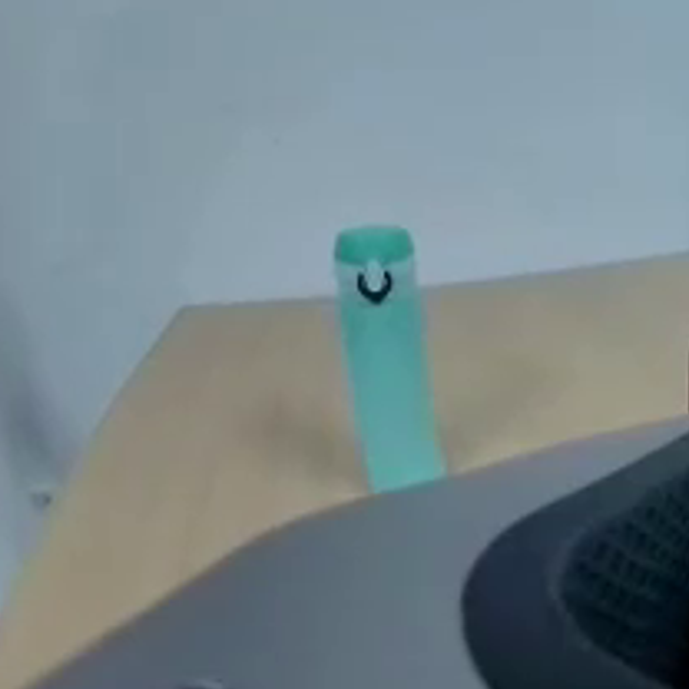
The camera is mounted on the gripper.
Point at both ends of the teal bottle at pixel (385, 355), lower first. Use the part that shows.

(410, 485) and (372, 226)

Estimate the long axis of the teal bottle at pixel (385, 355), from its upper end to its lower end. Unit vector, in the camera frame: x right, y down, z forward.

(0.14, 0.89, 0.43)

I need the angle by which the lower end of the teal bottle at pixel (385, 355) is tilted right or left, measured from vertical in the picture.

8 deg right.

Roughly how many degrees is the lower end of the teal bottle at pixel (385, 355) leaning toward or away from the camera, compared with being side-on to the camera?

28 deg away.

